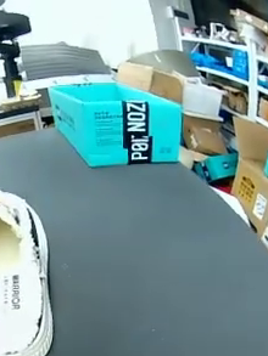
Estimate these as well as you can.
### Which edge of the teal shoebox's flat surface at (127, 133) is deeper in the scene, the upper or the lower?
The lower edge

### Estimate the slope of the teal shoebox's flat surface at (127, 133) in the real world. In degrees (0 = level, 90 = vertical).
89 degrees

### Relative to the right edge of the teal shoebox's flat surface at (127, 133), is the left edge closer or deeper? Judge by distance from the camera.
Closer

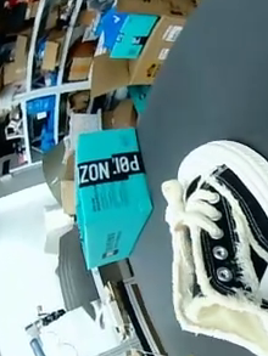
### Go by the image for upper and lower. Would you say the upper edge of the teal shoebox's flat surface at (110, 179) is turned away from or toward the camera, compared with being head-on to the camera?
Away from the camera

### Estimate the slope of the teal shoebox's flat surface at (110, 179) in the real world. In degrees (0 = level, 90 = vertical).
89 degrees

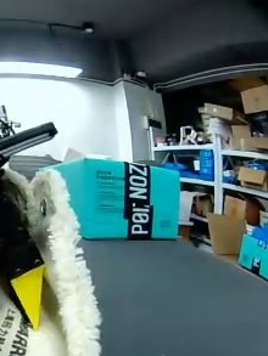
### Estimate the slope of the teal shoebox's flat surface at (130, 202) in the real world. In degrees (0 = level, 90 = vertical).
89 degrees

